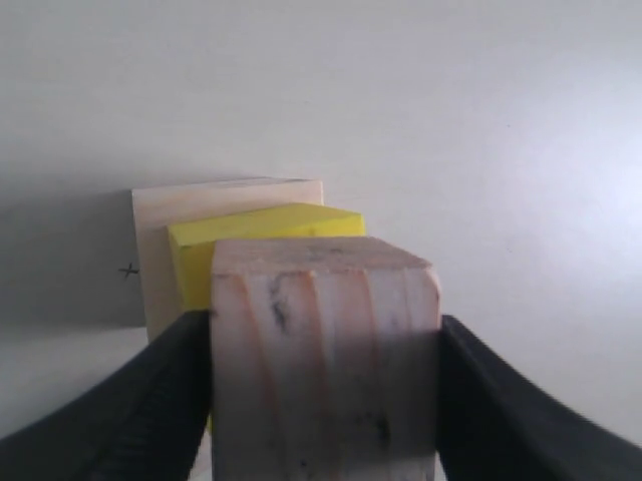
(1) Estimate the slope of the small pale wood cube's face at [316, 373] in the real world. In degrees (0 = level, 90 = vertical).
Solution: 11°.
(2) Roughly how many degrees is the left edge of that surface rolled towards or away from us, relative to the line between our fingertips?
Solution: Towards by 11°.
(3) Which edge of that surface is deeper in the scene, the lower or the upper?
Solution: Lower.
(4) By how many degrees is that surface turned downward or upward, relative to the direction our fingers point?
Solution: Up by 16°.
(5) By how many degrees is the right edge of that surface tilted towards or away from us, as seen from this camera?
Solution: Away by 11°.
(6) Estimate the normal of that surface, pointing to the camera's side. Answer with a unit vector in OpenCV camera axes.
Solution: x=0.19, y=0.13, z=-0.97
